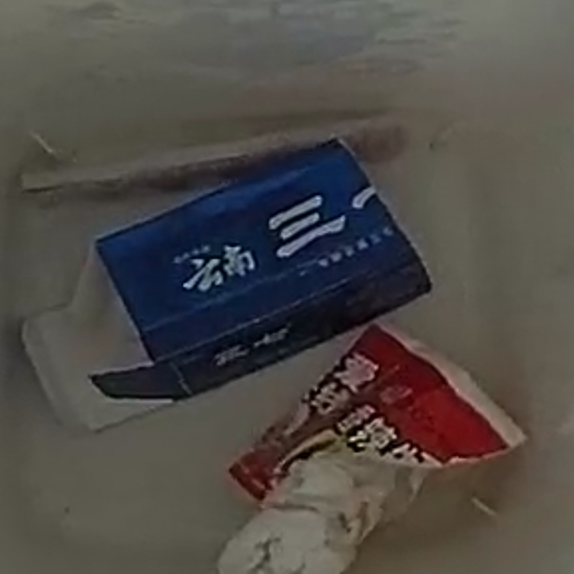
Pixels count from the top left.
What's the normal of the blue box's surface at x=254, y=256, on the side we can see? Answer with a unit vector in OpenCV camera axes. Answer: (0.06, 0.04, -1.00)
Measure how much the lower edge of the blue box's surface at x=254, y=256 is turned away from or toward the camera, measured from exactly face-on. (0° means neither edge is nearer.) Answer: 1° away from the camera
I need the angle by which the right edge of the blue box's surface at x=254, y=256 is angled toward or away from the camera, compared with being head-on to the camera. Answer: 2° away from the camera
